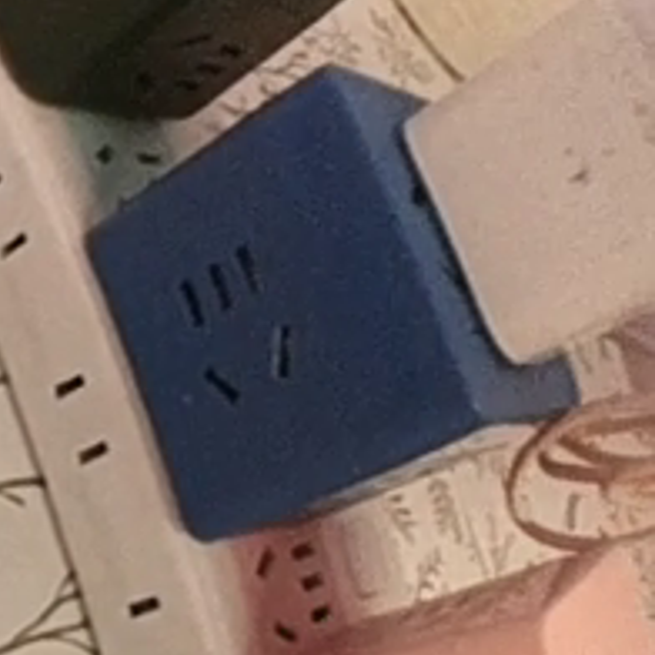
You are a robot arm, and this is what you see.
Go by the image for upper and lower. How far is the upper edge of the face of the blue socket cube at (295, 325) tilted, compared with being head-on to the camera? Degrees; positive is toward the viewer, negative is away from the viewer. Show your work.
Normal (right, down, forward): x=-0.46, y=0.01, z=-0.89
Result: 1
